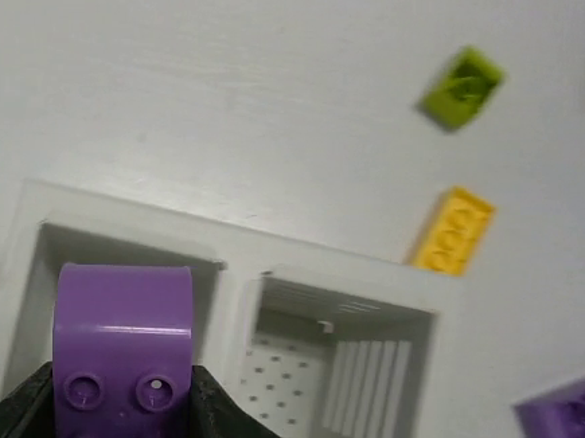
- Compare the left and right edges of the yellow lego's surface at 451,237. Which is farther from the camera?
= Right
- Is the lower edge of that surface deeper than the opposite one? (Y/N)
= N
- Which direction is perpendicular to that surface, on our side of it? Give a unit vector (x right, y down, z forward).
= (0.32, -0.18, -0.93)
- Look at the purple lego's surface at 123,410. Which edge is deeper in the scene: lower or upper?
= Lower
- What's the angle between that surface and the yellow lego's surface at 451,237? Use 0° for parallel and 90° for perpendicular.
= 17 deg
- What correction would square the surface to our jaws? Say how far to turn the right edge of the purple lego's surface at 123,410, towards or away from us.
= Turn it towards us by 2 deg
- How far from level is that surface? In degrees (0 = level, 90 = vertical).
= 19 deg
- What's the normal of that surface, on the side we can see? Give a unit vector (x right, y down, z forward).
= (0.28, 0.11, -0.95)
